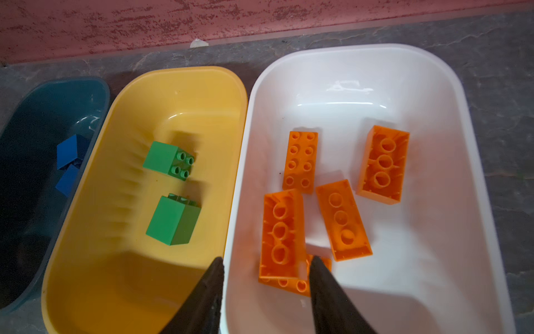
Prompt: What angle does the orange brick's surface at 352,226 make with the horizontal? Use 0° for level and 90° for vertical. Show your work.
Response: Normal (right, down, forward): (-0.30, -0.27, -0.92)
Up: (-0.19, -0.31, -0.93)
Result: 7 degrees

